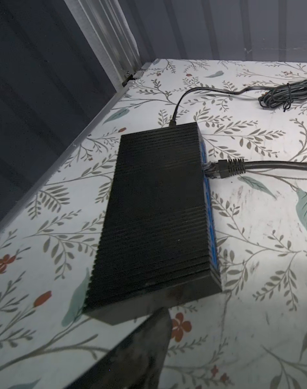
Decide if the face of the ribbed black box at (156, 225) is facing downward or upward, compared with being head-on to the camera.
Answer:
upward
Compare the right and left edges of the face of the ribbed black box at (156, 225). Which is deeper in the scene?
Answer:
the left edge
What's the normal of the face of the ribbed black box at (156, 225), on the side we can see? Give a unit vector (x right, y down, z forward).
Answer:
x=-0.39, y=-0.62, z=-0.68
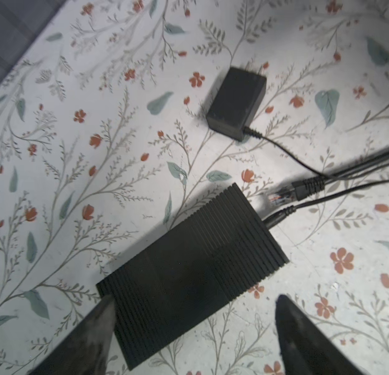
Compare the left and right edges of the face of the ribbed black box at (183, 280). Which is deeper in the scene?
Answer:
the left edge
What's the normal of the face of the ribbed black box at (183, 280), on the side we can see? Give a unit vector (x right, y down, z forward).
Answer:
x=-0.24, y=-0.19, z=-0.95
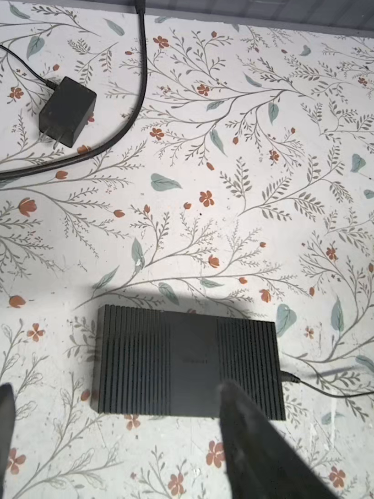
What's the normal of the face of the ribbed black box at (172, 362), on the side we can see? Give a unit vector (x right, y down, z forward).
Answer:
x=0.42, y=-0.29, z=-0.86
